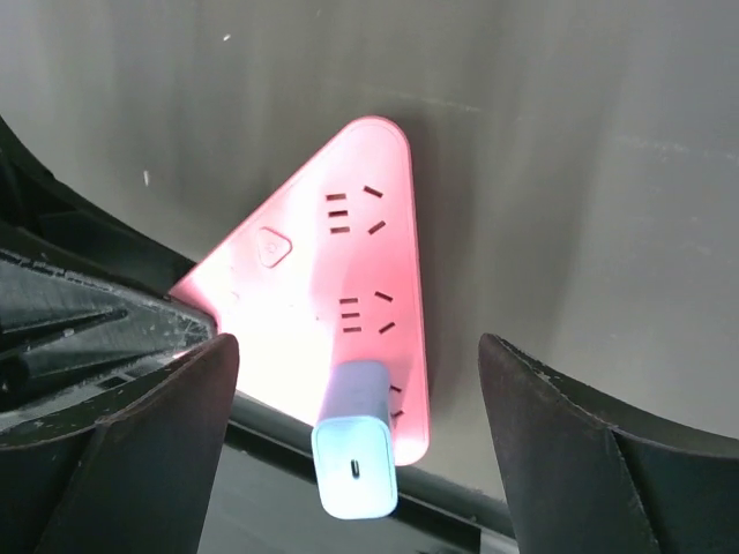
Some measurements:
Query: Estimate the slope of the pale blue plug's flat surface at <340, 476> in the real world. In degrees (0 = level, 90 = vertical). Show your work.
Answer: Normal (right, down, forward): [-0.11, 0.29, -0.95]
Up: [-0.35, 0.30, -0.89]
Result: 15°
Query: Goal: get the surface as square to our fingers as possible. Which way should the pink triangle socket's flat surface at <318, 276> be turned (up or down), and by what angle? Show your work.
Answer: Normal (right, down, forward): [-0.09, 0.27, -0.96]
Fingers: [0.00, -0.76, 0.65]
Result: turn it down by 34°
